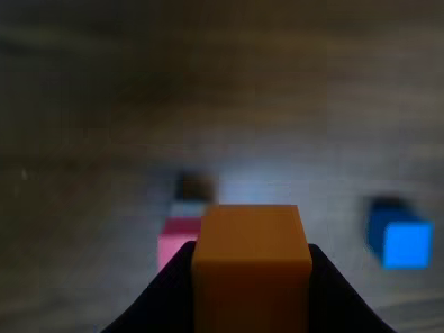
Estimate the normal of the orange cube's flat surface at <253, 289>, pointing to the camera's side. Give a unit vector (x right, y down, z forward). x=-0.08, y=0.21, z=-0.98
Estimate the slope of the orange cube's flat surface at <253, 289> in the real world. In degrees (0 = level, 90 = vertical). 4°.
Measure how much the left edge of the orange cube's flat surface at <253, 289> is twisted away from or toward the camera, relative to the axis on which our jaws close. 3° toward the camera.
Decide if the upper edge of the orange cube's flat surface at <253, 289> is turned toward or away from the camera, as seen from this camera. Toward the camera.
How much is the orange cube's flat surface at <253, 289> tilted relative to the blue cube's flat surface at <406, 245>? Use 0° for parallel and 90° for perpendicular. 2°.
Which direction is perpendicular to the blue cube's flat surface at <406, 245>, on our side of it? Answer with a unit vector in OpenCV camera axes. x=-0.06, y=0.23, z=-0.97
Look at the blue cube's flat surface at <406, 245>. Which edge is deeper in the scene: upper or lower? The lower edge.
